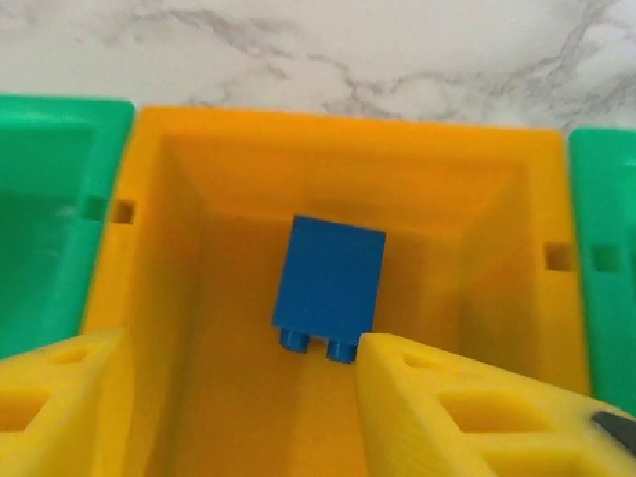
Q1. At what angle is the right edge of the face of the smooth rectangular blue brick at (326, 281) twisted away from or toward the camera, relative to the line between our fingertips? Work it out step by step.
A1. Normal (right, down, forward): x=0.02, y=-0.24, z=-0.97
Line between the fingertips: x=0.99, y=-0.01, z=0.12
Result: 6 deg toward the camera

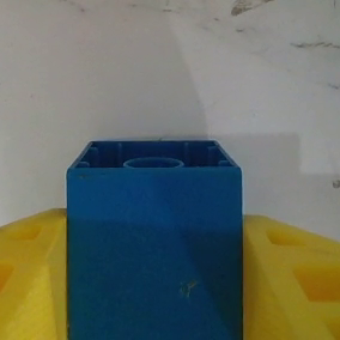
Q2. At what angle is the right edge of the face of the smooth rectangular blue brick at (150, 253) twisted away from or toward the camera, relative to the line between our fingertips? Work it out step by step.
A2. Normal (right, down, forward): x=0.04, y=0.16, z=-0.99
Line between the fingertips: x=1.00, y=0.00, z=0.02
Result: 1 deg away from the camera

